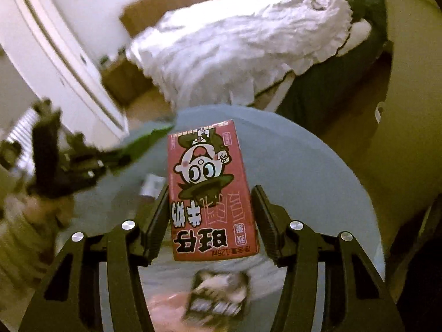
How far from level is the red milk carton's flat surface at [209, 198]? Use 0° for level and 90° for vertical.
16 degrees
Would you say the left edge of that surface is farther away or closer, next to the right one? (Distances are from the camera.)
Farther away
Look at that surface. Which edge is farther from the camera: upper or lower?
Upper
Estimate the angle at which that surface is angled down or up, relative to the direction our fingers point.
41 degrees up
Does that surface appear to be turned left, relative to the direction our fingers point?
Yep
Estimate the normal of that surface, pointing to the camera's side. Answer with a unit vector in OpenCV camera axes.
(-0.15, -0.34, -0.93)
